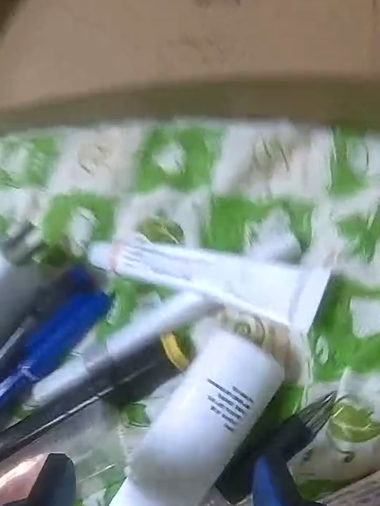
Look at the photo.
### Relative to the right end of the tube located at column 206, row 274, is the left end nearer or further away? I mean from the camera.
further away

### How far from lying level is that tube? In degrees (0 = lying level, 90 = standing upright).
7°

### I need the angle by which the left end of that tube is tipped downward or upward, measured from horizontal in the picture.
up by 15°

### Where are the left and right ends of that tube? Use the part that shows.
column 89, row 246 and column 322, row 307

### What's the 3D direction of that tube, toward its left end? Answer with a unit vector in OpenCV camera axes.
[-0.83, -0.19, 0.53]

